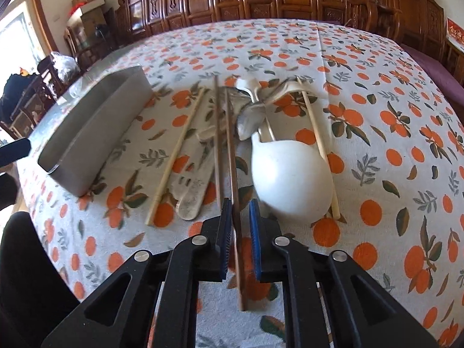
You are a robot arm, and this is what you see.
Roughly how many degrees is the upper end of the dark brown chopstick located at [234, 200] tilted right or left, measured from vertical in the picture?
left by 4 degrees
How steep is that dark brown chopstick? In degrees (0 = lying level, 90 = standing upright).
3 degrees
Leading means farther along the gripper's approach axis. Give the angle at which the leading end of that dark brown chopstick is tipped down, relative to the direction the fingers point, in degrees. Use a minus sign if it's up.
-40
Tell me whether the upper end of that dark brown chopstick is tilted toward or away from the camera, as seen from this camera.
away from the camera
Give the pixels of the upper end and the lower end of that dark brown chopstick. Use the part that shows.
[227, 87] and [243, 310]
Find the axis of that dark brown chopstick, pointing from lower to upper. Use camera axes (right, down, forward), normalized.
(-0.05, -0.86, 0.50)
